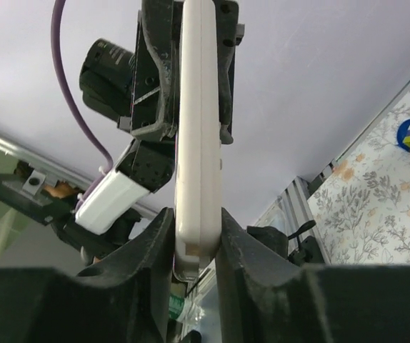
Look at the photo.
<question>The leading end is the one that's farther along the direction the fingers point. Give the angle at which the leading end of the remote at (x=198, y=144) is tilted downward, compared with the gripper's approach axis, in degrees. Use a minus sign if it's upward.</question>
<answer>-15</answer>
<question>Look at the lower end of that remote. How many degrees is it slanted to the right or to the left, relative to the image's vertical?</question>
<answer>0 deg</answer>
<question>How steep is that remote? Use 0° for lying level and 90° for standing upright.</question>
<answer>20 deg</answer>
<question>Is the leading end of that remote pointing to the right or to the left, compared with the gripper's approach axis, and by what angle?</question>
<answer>right by 1 deg</answer>
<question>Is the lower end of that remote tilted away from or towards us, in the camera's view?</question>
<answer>towards</answer>
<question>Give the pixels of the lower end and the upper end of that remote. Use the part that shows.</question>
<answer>(x=197, y=278) and (x=199, y=0)</answer>
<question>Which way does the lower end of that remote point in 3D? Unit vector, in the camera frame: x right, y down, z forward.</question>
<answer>[0.00, 0.90, -0.43]</answer>
